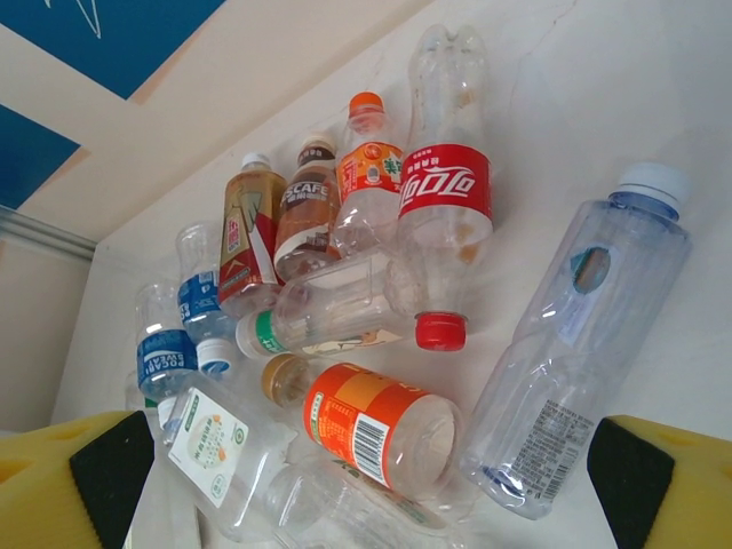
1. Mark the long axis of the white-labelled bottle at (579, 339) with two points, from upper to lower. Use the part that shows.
(670, 167) and (492, 499)
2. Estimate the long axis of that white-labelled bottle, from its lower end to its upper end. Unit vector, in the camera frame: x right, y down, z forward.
(0.51, -0.85, 0.09)
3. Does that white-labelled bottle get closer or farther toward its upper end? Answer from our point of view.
Farther
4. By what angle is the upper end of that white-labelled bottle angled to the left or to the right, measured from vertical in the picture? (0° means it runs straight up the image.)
To the right by 28 deg
